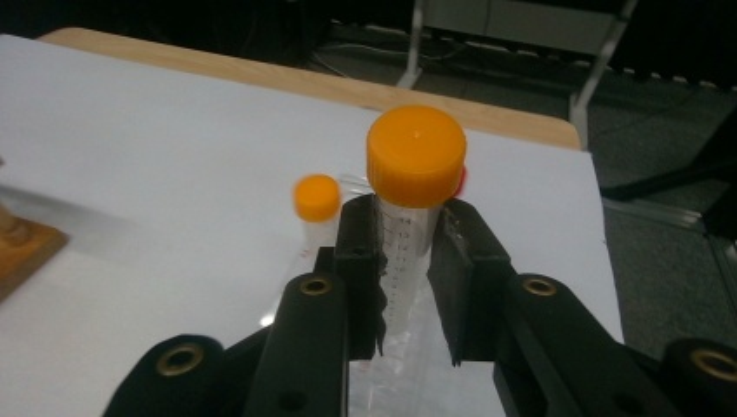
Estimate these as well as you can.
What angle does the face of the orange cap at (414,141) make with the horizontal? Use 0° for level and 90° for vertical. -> 15°
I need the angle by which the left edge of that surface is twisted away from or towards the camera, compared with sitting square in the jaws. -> 2° away
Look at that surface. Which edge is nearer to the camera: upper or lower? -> Lower
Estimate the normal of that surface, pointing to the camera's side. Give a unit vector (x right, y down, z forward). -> [-0.02, -0.50, -0.87]
